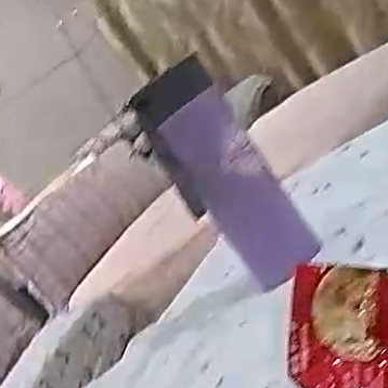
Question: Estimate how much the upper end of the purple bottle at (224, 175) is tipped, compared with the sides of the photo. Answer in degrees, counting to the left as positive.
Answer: 35

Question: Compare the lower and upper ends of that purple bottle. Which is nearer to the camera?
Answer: Upper.

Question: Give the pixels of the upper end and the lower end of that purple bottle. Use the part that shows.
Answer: (157, 75) and (297, 273)

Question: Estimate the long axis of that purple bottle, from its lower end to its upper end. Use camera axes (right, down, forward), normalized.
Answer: x=-0.62, y=-0.77, z=-0.15

